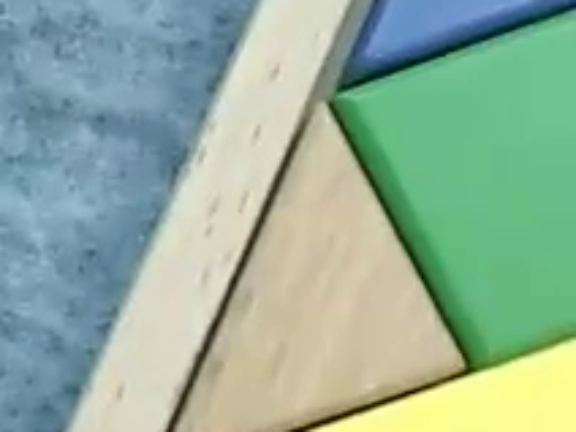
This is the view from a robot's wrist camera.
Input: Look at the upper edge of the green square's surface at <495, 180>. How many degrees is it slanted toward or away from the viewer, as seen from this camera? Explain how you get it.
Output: Normal (right, down, forward): x=0.26, y=-0.34, z=-0.90
Result: 23 deg away from the viewer
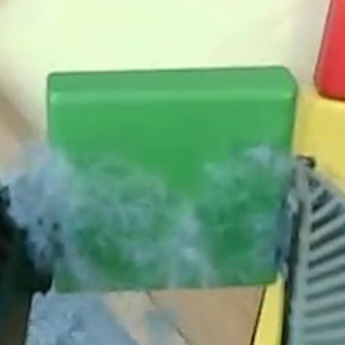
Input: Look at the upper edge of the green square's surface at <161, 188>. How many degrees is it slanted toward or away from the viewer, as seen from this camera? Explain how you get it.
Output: Normal (right, down, forward): x=0.07, y=0.31, z=-0.95
Result: 19 deg toward the viewer
